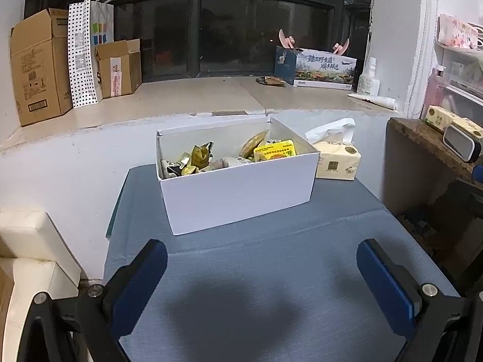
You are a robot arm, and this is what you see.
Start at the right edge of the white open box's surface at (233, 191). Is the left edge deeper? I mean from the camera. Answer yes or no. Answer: no
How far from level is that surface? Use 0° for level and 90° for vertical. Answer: 90 degrees
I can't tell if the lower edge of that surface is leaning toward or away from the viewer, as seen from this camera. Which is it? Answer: away
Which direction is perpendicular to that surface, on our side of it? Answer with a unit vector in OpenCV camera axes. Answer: [0.35, 0.54, -0.76]
